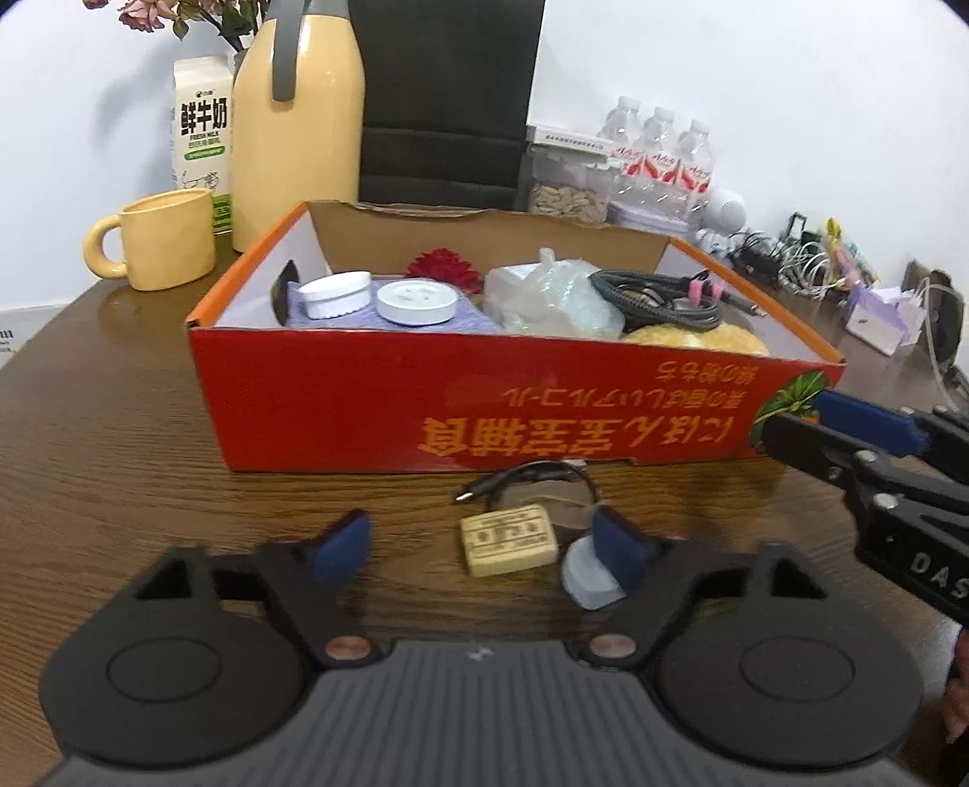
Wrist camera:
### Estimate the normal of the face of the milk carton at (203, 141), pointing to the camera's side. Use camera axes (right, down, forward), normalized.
[0.65, 0.47, -0.59]

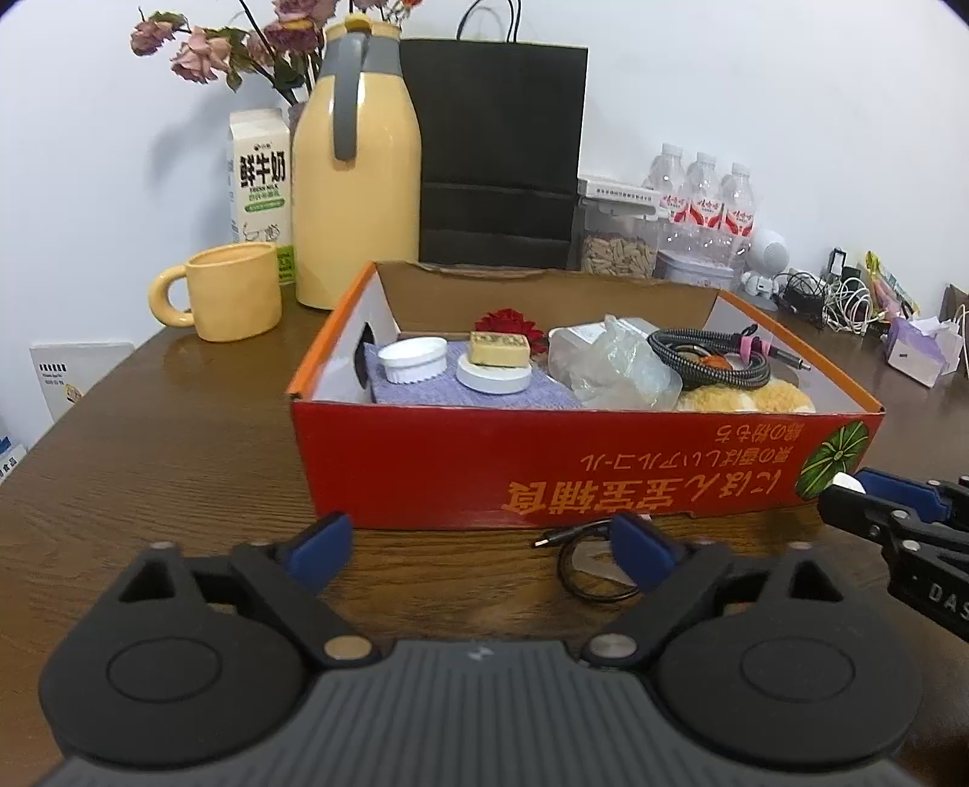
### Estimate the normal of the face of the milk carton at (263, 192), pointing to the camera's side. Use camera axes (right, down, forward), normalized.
[0.55, 0.42, -0.72]

